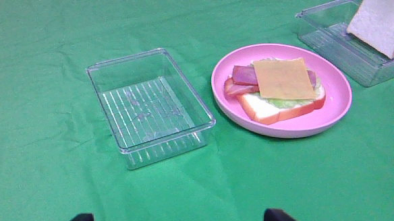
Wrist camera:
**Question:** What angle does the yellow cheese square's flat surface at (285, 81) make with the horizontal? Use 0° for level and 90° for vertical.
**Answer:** 7°

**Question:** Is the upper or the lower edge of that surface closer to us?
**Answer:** The lower edge

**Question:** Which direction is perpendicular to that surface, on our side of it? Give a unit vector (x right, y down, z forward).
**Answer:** (0.05, -0.64, -0.77)

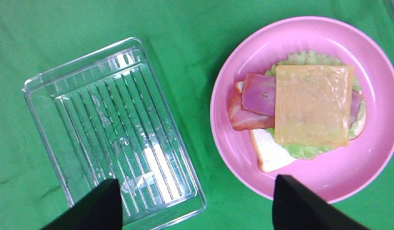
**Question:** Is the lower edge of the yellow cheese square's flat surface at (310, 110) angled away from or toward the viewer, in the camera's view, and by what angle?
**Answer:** Away from the viewer by 7°

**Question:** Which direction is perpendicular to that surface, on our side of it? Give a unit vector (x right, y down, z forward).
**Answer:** (0.01, 0.13, -0.99)

